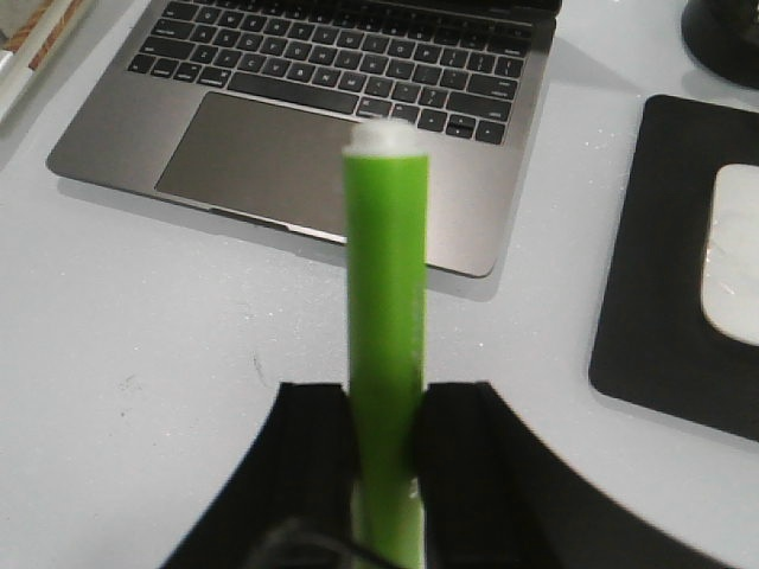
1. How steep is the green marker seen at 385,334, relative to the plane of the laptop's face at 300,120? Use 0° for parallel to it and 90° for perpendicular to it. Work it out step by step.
Ends: upper 382,120; lower 389,568
Axis, lower to upper (right, down, forward): x=-0.02, y=-0.95, z=-0.30
Other normal: x=-0.08, y=-0.41, z=-0.91
Result: 42°
